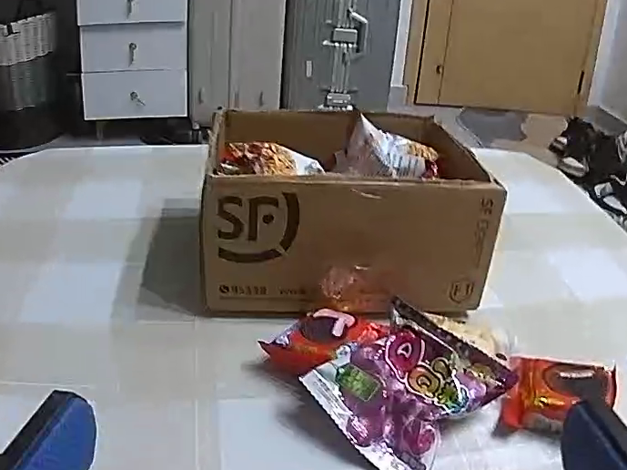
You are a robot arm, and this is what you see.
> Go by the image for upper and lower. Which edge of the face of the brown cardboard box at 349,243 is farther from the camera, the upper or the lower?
the lower edge
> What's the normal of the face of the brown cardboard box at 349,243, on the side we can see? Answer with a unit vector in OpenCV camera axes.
x=0.06, y=0.50, z=-0.87
